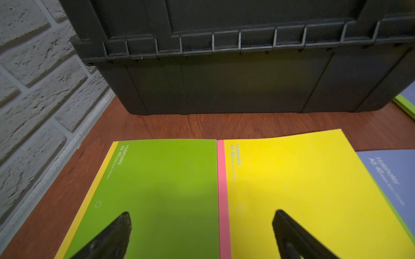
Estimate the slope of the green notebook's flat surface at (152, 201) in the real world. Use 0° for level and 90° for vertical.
2°
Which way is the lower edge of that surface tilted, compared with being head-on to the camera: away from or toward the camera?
toward the camera
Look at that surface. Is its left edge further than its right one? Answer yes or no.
yes
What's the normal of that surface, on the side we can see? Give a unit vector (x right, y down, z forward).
x=-0.12, y=-0.66, z=-0.74
